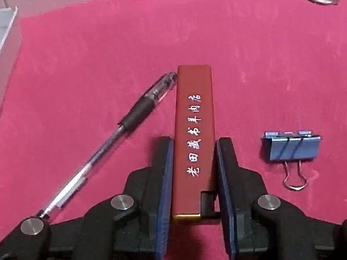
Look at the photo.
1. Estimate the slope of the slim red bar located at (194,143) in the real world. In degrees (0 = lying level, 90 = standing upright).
5°.
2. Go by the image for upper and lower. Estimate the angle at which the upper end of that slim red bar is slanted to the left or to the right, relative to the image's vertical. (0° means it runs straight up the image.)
Right by 2°.
